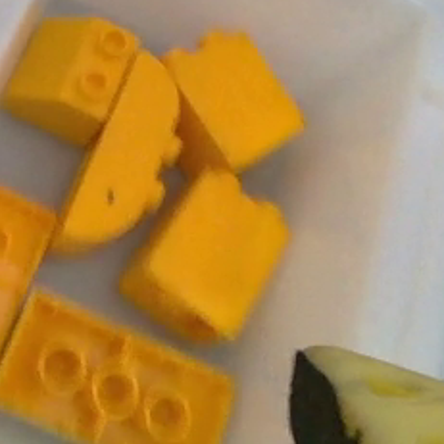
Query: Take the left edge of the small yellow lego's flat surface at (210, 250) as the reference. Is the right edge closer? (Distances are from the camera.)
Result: no
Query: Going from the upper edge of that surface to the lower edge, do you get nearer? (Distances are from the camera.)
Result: yes
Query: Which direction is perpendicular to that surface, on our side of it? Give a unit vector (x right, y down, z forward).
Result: x=0.37, y=-0.20, z=-0.91
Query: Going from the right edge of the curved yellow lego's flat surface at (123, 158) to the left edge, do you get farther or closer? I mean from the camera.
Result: closer
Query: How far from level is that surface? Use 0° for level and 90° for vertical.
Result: 4°
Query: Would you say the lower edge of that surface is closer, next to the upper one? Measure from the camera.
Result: yes
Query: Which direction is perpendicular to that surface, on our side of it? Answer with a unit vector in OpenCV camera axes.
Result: x=0.35, y=-0.20, z=-0.92
